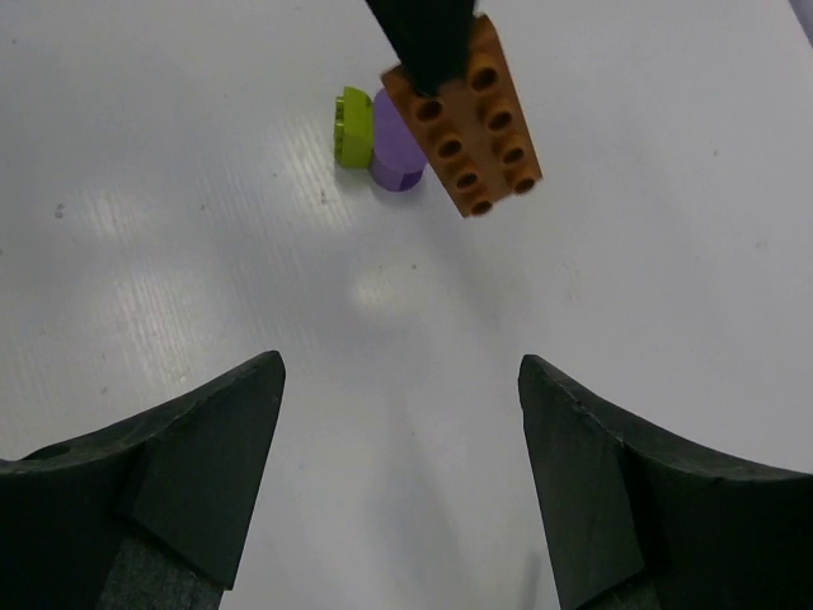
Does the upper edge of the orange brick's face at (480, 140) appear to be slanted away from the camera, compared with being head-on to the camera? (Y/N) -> N
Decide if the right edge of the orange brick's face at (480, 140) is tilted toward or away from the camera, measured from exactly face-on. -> away from the camera
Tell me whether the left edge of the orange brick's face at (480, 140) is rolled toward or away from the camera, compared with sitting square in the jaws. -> toward the camera
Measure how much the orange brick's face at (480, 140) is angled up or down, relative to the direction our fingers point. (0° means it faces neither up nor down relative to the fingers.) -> down by 7°
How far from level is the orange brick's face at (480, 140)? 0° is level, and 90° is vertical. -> 66°
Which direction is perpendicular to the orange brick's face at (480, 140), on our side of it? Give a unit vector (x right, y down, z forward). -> (0.17, 0.83, -0.53)
